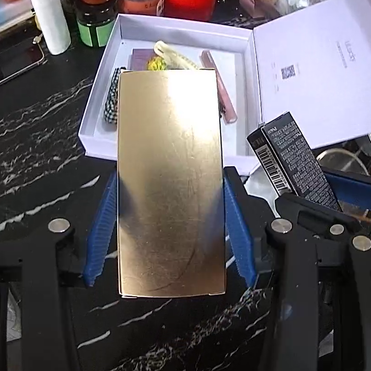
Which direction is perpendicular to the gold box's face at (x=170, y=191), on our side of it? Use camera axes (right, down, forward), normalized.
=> [0.08, 0.00, -1.00]
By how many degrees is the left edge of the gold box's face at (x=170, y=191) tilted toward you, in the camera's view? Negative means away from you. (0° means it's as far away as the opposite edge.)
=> 2
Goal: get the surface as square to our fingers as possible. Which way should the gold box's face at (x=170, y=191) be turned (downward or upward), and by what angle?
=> turn it 33 degrees downward
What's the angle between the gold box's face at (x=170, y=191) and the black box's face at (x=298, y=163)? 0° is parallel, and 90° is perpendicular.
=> 12 degrees
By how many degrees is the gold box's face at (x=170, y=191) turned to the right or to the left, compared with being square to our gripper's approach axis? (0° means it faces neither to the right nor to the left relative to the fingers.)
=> 0 degrees
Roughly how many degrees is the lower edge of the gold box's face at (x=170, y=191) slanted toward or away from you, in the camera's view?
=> 1 degree away from me
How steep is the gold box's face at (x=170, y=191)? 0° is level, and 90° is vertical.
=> 16 degrees
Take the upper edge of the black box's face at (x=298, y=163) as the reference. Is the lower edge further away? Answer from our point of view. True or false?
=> false
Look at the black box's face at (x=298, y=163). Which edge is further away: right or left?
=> the right edge
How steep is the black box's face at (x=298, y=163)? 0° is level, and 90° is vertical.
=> 14 degrees
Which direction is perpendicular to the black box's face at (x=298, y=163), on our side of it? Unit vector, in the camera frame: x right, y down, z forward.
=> [0.26, -0.10, -0.96]
